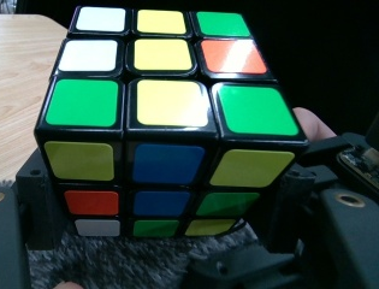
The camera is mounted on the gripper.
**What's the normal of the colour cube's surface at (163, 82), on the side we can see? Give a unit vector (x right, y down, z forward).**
x=0.24, y=-0.54, z=-0.80

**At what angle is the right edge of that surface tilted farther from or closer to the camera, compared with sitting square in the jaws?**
farther from the camera by 2°

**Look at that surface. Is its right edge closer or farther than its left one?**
farther

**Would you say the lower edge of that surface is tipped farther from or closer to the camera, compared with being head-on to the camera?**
closer to the camera

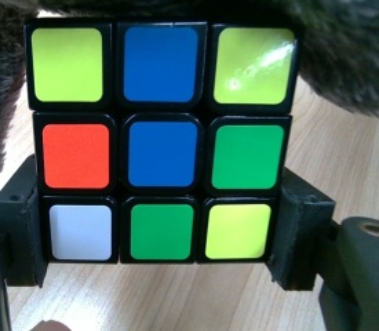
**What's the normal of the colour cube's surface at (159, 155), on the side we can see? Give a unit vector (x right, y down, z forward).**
x=0.19, y=0.33, z=-0.93

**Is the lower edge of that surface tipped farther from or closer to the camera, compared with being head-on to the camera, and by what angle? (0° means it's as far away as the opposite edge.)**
farther from the camera by 17°

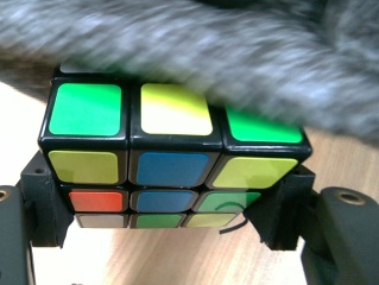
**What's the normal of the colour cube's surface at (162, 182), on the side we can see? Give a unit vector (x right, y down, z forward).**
x=0.13, y=0.80, z=-0.58

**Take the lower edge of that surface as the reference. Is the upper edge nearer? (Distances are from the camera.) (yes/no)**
yes

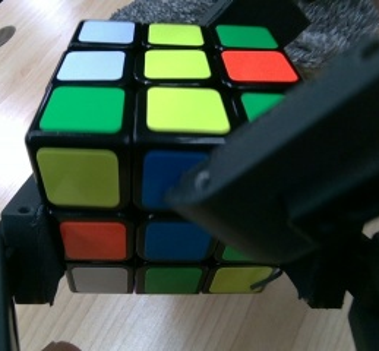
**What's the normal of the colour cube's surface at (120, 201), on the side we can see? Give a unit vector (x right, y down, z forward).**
x=0.05, y=0.70, z=-0.71

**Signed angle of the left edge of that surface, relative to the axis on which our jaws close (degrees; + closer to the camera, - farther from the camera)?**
-4

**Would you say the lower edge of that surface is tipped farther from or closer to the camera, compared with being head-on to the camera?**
farther from the camera

